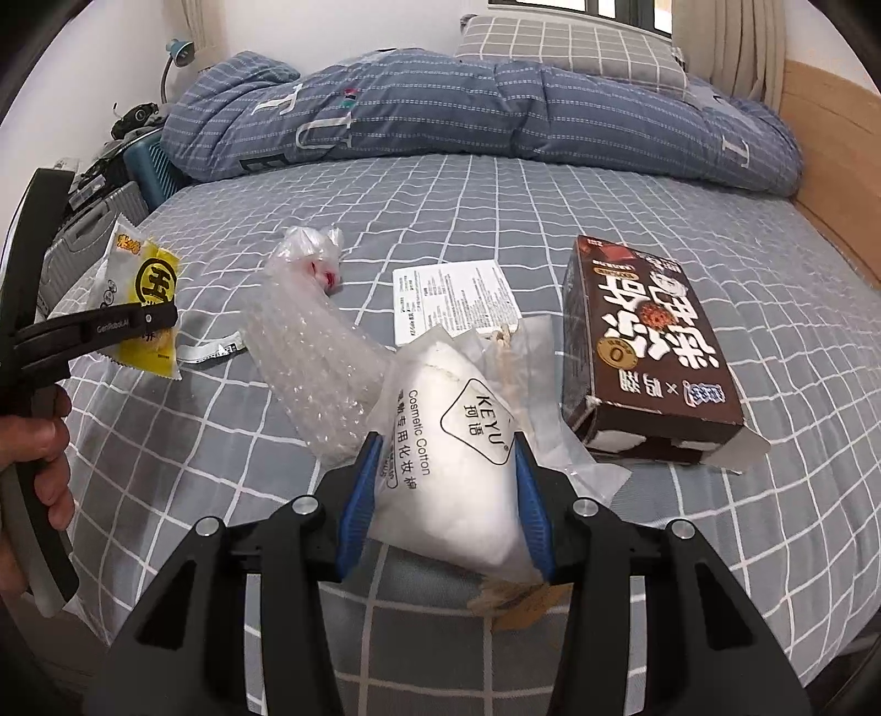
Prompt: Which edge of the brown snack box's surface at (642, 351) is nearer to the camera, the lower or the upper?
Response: Lower

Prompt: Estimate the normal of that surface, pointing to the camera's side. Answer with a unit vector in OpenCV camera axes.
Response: [0.00, -0.65, -0.76]

